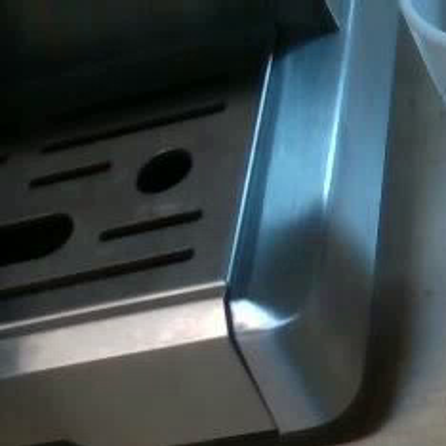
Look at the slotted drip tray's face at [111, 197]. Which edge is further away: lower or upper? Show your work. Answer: Normal (right, down, forward): (-0.47, -0.67, -0.57)
Result: upper
